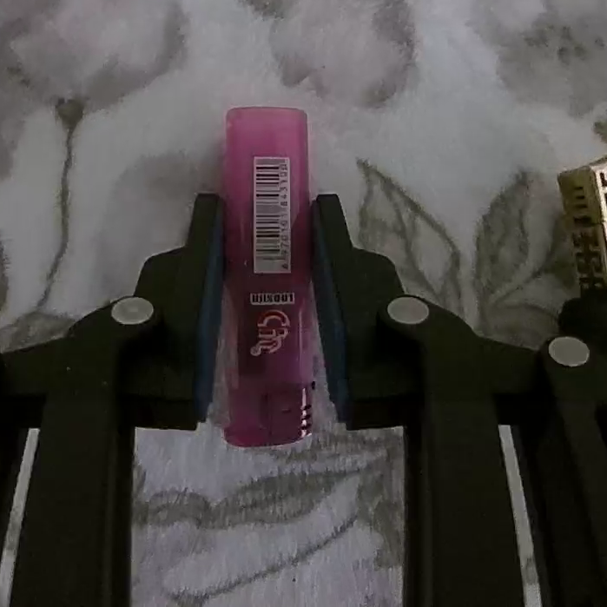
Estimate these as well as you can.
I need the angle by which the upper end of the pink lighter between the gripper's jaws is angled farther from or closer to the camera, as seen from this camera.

8 degrees closer

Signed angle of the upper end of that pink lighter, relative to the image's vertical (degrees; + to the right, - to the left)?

-1

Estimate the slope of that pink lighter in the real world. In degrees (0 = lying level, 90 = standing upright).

4 degrees

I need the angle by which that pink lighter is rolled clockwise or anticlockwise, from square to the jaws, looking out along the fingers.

1 degree anticlockwise

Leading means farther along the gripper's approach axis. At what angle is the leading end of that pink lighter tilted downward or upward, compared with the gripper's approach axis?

60 degrees up

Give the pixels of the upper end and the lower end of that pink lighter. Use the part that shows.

column 262, row 107 and column 268, row 445

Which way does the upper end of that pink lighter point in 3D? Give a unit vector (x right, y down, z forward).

x=-0.02, y=-0.98, z=-0.18

